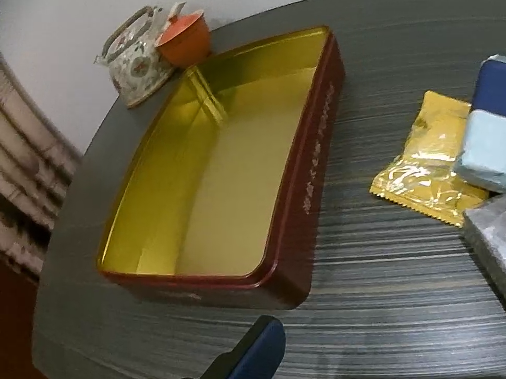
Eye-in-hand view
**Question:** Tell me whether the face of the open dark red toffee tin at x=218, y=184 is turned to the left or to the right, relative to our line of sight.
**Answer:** left

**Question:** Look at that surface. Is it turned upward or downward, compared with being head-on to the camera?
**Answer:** up

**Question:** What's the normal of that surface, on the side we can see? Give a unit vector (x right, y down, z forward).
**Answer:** [-0.48, -0.54, -0.69]

